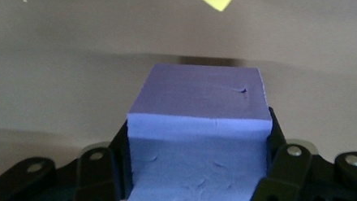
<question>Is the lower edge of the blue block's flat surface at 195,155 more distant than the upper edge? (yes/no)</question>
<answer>Yes.</answer>
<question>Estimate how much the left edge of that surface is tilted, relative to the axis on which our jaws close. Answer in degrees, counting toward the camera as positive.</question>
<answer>2</answer>
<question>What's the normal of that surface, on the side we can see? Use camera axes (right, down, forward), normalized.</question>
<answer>x=-0.09, y=0.37, z=-0.92</answer>
